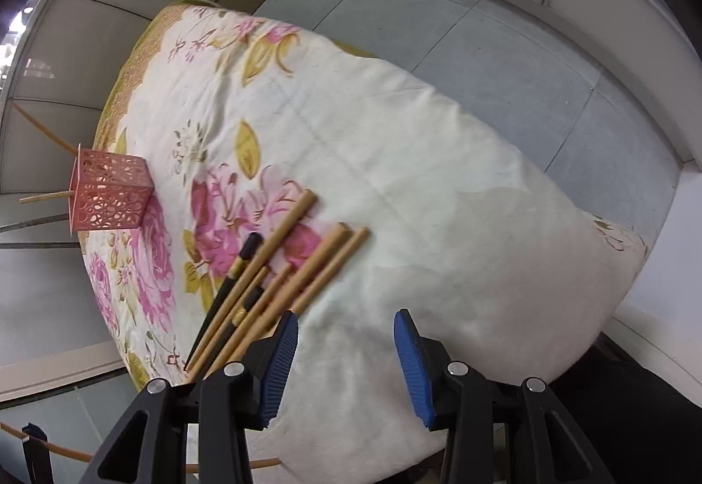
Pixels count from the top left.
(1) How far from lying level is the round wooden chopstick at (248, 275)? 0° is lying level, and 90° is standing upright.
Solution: 1°.
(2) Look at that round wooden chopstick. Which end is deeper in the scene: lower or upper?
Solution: Lower.
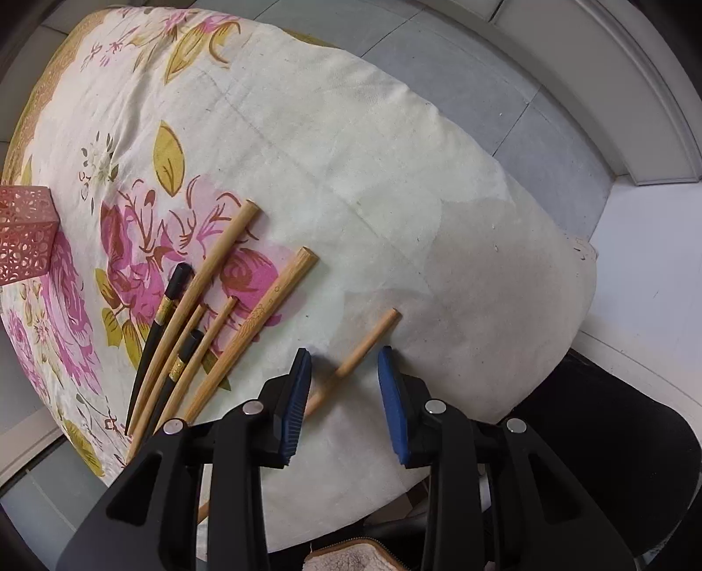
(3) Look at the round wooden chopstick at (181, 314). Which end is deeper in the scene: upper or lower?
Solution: Lower.
